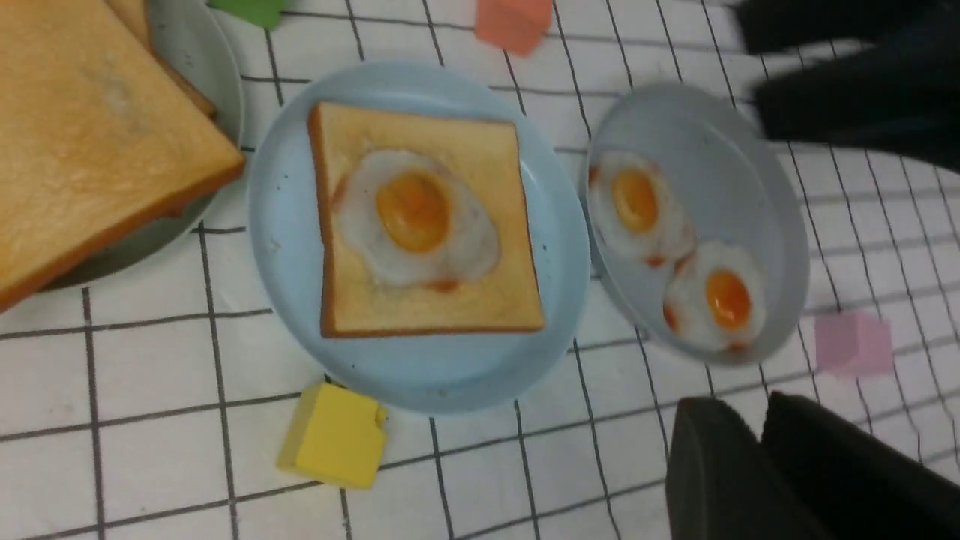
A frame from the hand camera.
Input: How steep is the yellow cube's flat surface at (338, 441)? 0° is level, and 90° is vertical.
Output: 2 degrees
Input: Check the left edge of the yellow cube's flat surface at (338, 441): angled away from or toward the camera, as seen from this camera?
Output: toward
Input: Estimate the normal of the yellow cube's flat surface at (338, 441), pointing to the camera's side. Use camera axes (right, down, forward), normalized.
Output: [0.49, -0.31, -0.82]
